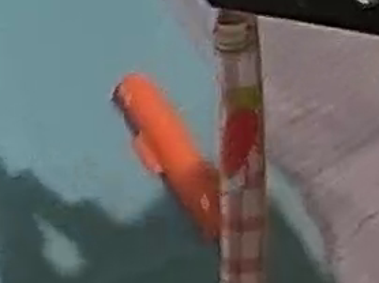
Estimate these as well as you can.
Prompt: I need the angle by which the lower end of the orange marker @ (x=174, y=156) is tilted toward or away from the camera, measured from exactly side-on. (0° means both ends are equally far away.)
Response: toward by 13 degrees

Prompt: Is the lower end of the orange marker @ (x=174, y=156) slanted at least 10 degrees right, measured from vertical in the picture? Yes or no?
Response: yes

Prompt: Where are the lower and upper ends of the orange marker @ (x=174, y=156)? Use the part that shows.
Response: (x=223, y=235) and (x=122, y=78)

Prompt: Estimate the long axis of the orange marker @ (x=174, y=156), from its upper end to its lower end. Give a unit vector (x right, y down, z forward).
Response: (0.56, 0.80, -0.23)

